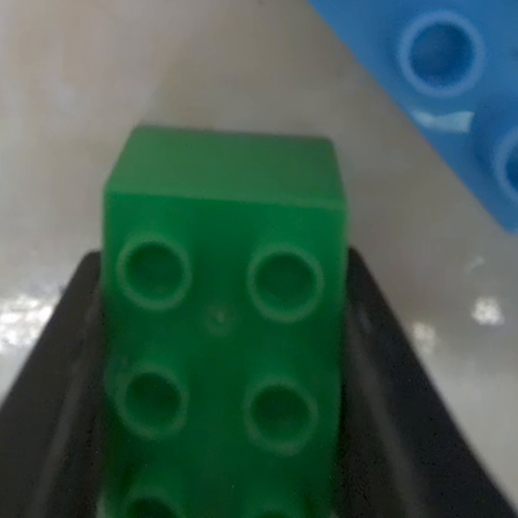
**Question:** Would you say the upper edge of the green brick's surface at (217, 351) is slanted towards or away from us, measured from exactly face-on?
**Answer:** Towards

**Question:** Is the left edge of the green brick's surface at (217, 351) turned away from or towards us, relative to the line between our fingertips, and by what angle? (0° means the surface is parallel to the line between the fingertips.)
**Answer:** Away by 3°

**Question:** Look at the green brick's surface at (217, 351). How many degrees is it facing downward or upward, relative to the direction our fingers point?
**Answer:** Up by 26°

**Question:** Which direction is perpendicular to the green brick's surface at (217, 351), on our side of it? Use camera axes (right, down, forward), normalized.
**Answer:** (0.00, 0.43, -0.90)

